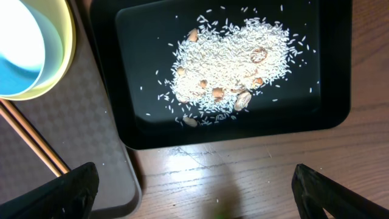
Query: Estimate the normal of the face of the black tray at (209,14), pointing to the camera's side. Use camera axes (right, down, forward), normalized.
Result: (-0.08, 0.23, -0.97)
